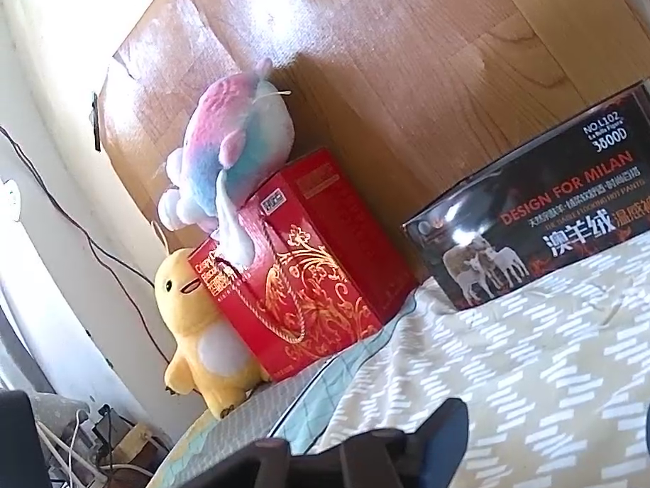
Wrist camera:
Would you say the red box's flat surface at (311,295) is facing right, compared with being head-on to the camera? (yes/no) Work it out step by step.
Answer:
Normal (right, down, forward): (-0.51, 0.37, -0.78)
Result: No
